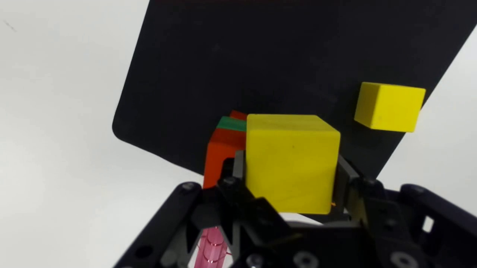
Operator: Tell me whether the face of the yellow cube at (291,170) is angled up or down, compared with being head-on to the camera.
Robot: Down
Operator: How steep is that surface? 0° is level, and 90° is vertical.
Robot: 1 deg
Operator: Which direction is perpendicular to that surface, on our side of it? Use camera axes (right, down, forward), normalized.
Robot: x=-0.03, y=0.28, z=-0.96
